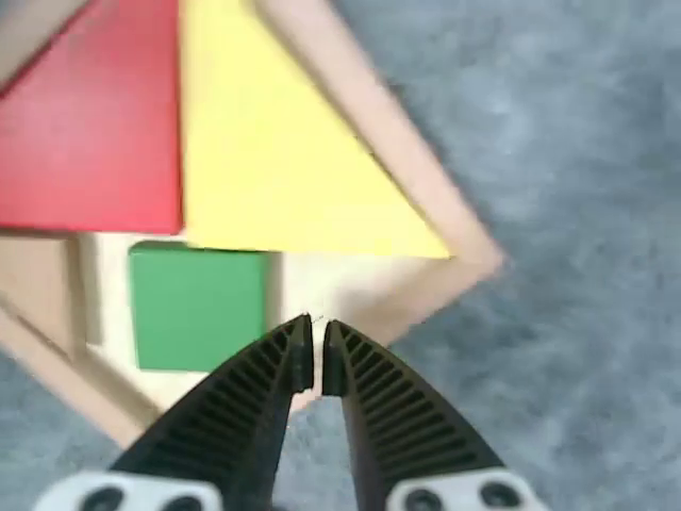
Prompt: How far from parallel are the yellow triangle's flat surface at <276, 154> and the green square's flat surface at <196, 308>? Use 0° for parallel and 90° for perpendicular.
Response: 4°

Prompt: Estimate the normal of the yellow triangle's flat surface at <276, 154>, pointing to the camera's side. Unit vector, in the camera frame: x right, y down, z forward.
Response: [0.04, 0.30, -0.95]

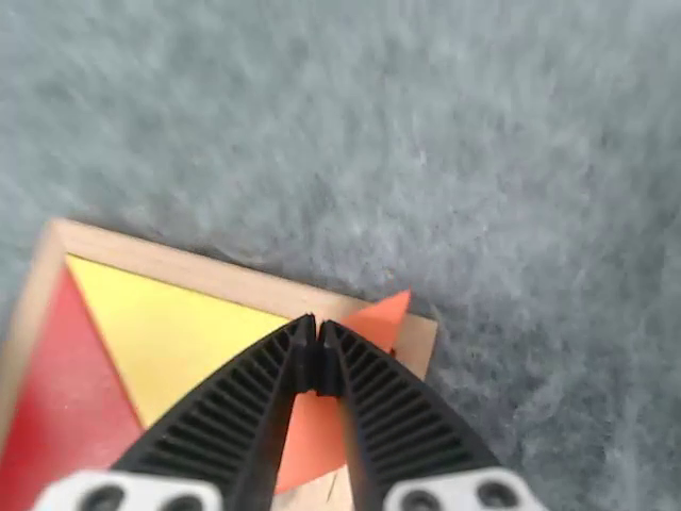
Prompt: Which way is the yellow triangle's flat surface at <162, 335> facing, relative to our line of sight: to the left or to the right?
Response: left

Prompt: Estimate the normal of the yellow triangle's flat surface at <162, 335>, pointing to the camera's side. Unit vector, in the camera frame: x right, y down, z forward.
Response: [-0.12, -0.14, -0.98]

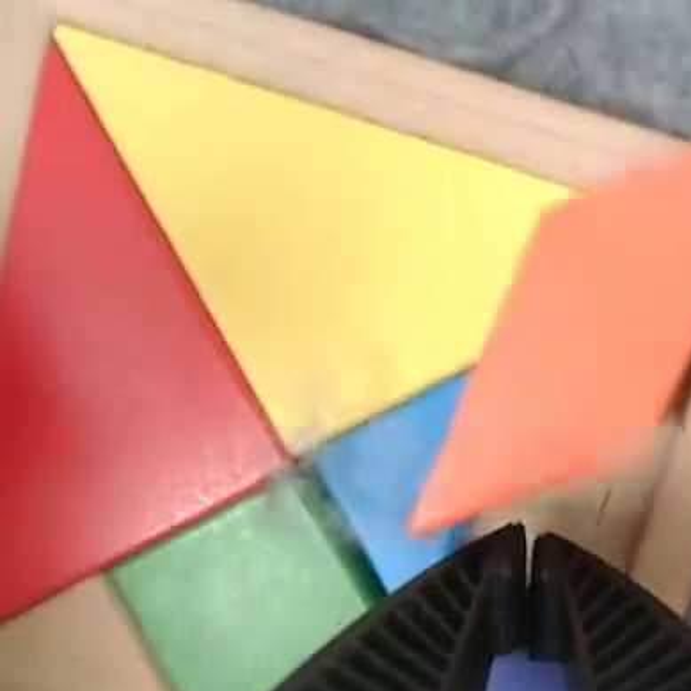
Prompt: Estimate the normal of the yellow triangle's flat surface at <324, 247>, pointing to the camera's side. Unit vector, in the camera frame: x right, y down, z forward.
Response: [-0.34, 0.04, -0.94]

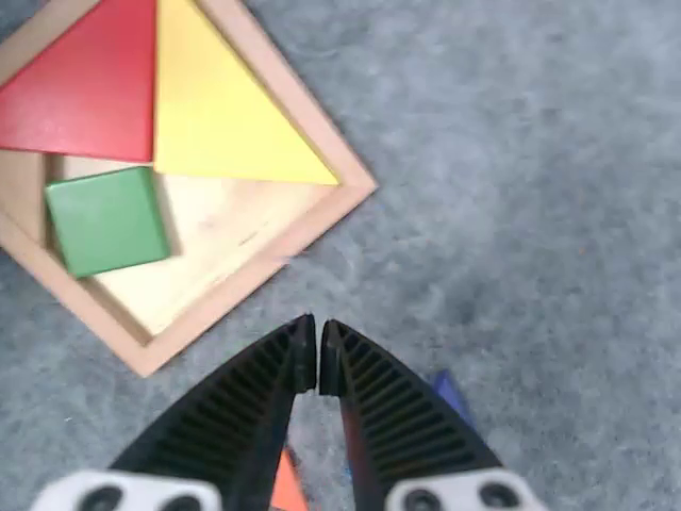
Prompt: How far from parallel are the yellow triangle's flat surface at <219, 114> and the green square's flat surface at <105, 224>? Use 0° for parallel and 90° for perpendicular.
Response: 0°

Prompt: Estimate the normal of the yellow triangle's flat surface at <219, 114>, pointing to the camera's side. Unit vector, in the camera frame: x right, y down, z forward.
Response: [0.12, 0.19, -0.97]

